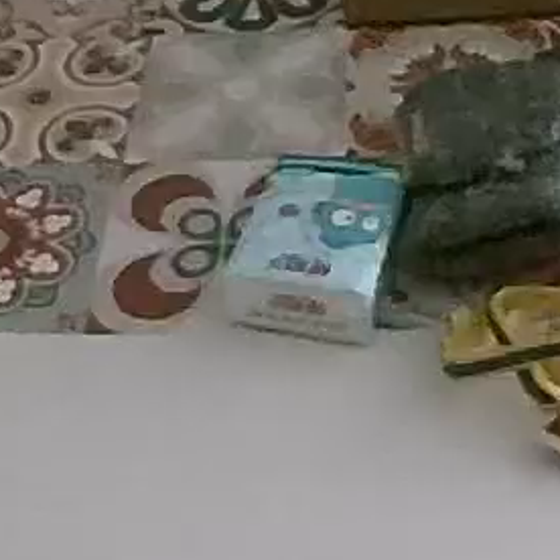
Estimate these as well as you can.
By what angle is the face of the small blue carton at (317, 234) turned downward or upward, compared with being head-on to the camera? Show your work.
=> Normal (right, down, forward): x=-0.07, y=-0.71, z=-0.70
Result: 47° up
